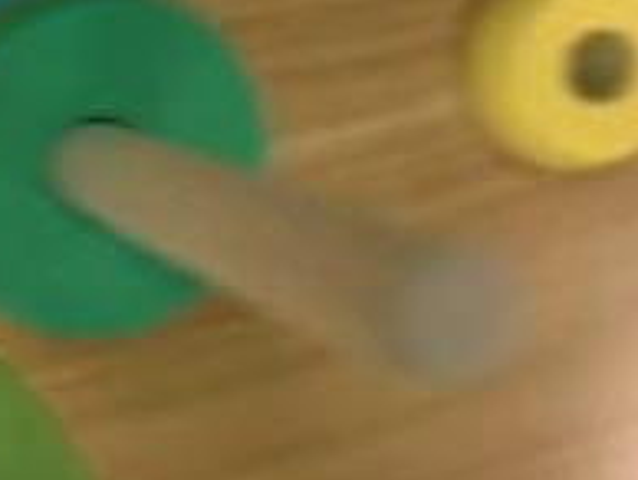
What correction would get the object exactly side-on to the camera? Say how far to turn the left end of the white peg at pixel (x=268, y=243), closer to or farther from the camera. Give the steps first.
Ends: left (x=60, y=144); right (x=506, y=356)
Axis, right to left (right, down, forward): x=-0.52, y=-0.24, z=0.82
Result: Turn it closer to the camera by 59 deg
